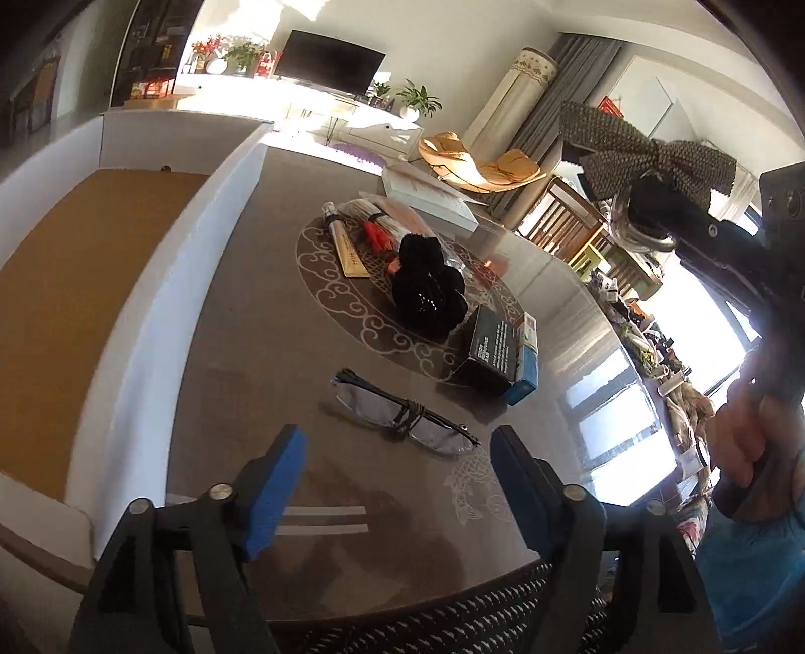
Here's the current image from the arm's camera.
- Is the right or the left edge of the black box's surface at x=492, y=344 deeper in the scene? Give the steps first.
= Normal (right, down, forward): [0.43, -0.64, -0.64]
Result: the right edge
